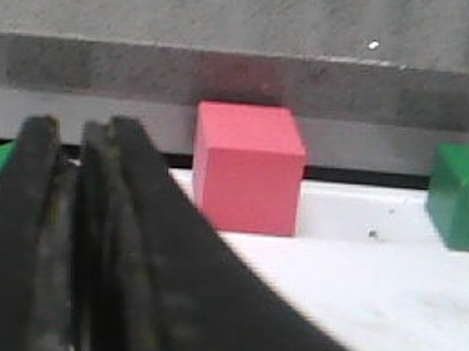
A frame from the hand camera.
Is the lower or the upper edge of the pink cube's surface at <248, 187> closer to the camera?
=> The upper edge.
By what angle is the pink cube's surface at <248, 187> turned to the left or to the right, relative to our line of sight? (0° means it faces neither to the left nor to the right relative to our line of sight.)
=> To the right by 7 degrees.
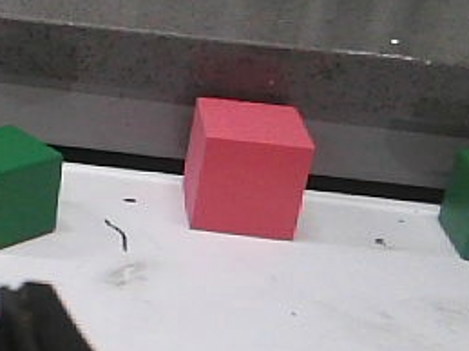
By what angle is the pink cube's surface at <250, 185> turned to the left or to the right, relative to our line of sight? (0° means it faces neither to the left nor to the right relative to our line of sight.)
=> To the right by 7 degrees.
